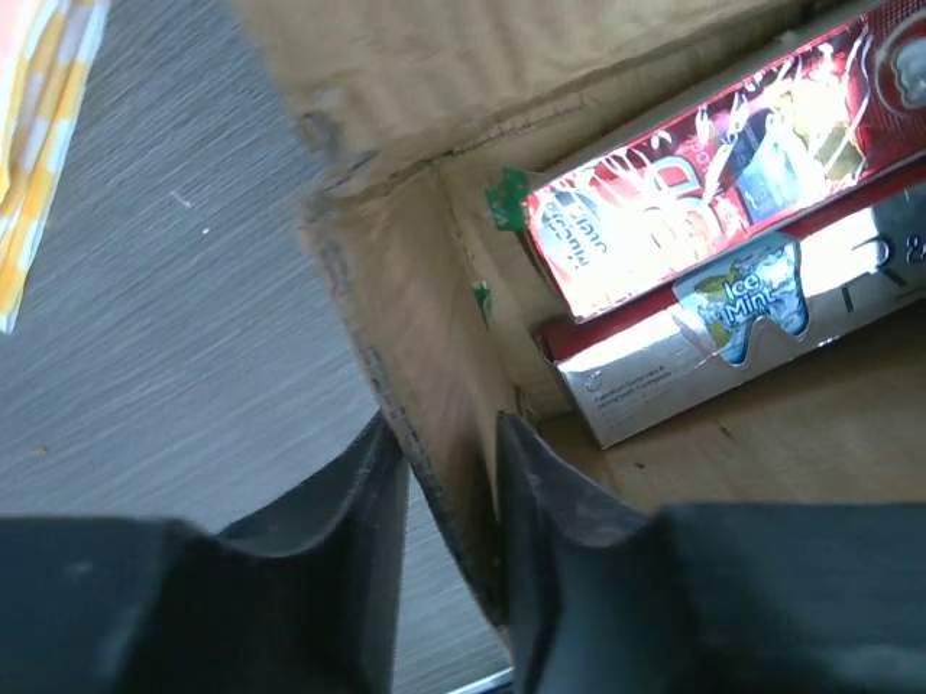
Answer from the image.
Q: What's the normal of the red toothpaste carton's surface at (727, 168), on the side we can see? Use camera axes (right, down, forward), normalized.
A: [-0.04, 0.32, -0.95]
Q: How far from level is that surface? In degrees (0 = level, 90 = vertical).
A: 1 degree
